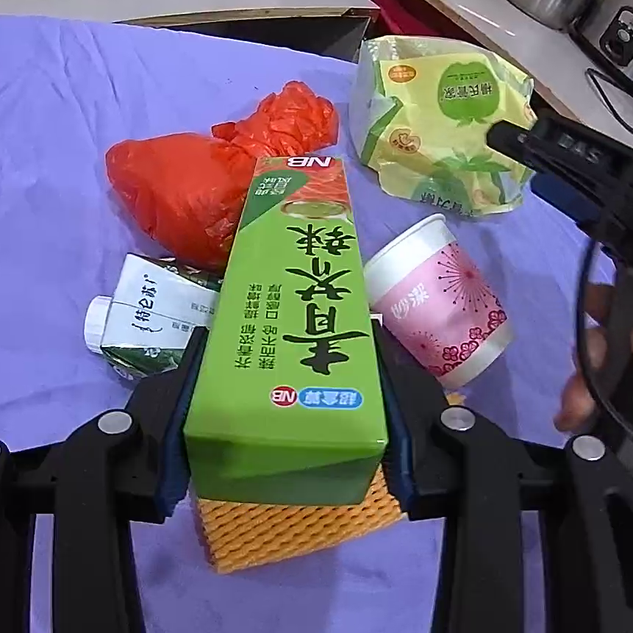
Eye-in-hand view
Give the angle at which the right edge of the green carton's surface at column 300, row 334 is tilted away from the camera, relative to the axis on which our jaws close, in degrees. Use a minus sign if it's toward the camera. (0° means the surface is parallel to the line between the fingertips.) -1
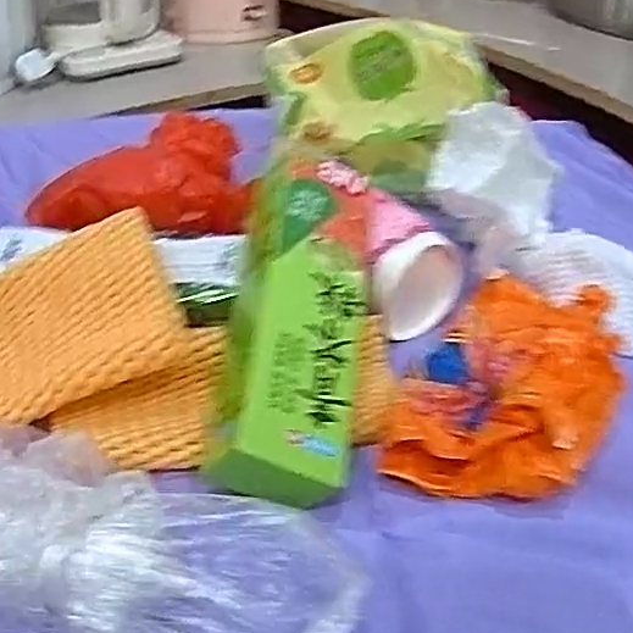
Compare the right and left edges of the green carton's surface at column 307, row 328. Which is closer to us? the left edge
